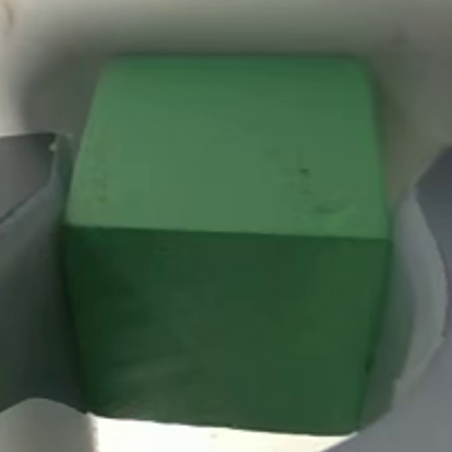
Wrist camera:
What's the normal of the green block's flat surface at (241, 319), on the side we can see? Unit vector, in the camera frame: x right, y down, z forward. (-0.05, 0.59, -0.80)
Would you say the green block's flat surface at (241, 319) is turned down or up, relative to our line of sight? down
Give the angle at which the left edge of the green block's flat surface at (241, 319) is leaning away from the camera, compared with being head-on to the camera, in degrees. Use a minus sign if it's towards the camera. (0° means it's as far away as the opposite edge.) 3
